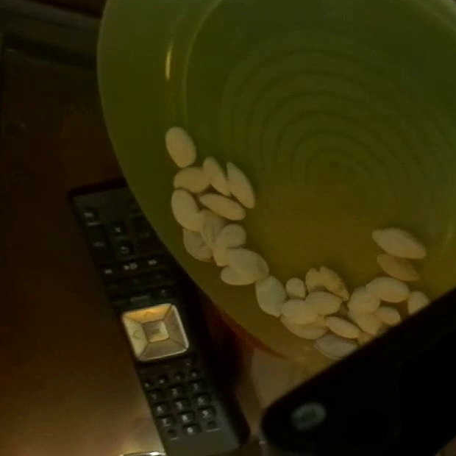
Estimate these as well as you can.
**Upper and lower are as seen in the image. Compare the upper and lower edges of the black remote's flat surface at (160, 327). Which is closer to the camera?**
Upper.

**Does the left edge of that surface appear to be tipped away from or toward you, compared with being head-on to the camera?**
Away.

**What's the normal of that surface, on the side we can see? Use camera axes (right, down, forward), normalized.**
[-0.31, 0.27, -0.91]

